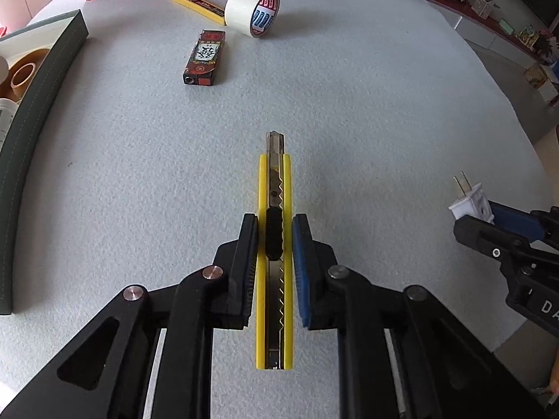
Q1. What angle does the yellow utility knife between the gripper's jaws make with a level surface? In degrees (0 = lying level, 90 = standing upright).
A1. 4 degrees.

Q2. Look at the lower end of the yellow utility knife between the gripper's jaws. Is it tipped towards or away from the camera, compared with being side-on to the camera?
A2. Towards.

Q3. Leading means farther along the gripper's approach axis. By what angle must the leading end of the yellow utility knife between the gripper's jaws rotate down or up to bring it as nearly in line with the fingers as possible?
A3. Turn it down by 41 degrees.

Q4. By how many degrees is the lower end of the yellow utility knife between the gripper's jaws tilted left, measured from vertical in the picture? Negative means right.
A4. 0

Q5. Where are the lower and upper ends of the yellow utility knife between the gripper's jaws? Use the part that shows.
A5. <274, 368> and <274, 131>

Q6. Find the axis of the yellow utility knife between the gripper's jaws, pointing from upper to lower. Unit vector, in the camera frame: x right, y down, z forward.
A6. (0.01, 0.92, -0.38)

